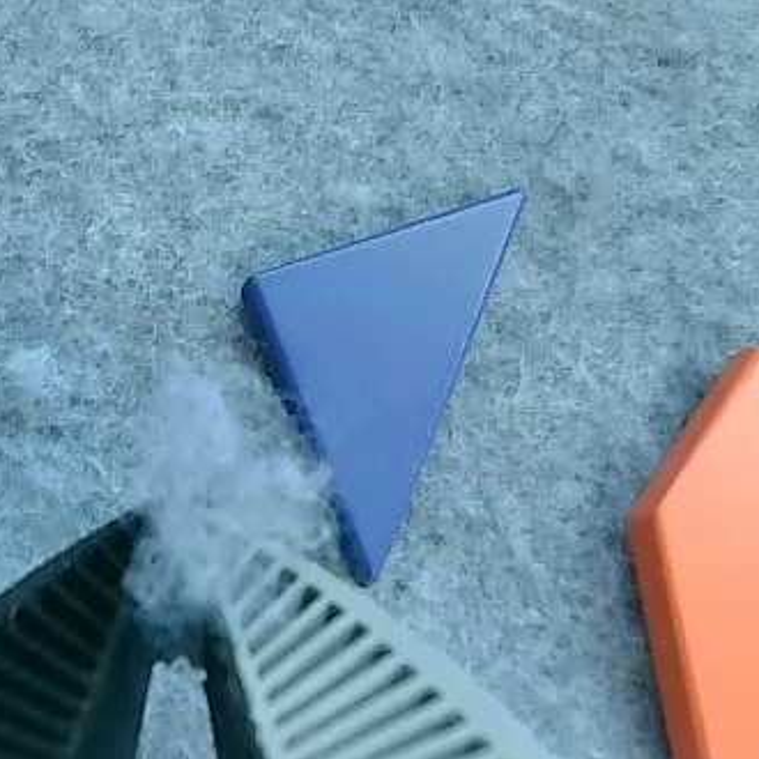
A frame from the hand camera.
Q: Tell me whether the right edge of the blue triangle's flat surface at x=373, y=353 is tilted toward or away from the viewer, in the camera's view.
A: Away
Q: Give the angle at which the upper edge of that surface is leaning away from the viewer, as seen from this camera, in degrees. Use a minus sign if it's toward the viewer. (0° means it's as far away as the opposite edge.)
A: 13
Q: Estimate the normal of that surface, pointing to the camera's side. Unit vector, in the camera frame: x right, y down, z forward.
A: [0.28, -0.20, -0.94]
